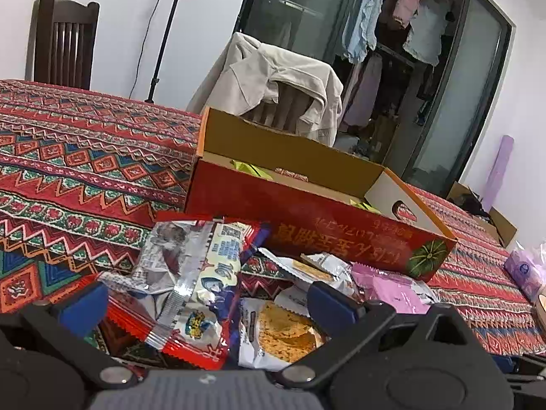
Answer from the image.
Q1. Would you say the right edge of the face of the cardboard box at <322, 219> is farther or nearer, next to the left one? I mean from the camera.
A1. farther

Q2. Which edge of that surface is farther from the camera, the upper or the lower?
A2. lower

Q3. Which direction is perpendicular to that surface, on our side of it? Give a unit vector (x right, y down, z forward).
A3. [0.13, 0.51, -0.85]

